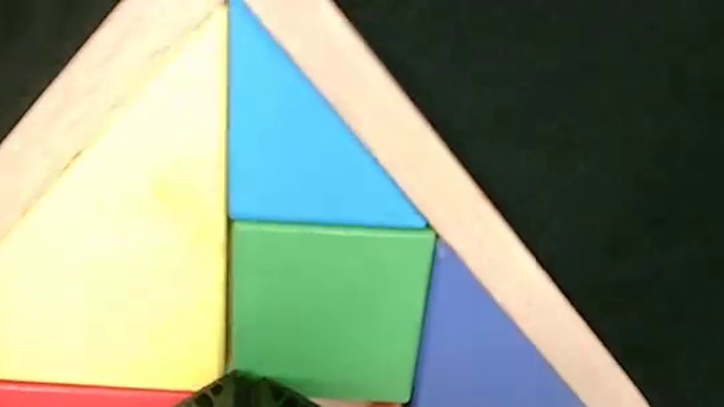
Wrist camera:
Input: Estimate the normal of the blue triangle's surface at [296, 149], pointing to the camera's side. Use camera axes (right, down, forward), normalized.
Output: x=0.10, y=0.29, z=-0.95
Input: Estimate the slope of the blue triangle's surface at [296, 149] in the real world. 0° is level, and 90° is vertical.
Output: 1 degree
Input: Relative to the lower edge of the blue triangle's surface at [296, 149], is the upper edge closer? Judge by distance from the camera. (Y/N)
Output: Y
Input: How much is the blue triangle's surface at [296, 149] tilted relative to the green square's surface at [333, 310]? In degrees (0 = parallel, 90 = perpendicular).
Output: 0 degrees
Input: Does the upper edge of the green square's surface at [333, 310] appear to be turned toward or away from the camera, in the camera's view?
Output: toward
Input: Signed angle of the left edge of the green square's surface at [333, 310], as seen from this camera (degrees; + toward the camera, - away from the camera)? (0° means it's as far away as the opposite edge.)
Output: 4
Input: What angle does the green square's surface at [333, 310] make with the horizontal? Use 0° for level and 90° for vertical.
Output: 1 degree
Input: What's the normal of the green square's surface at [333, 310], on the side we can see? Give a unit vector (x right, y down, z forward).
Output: x=0.10, y=0.29, z=-0.95
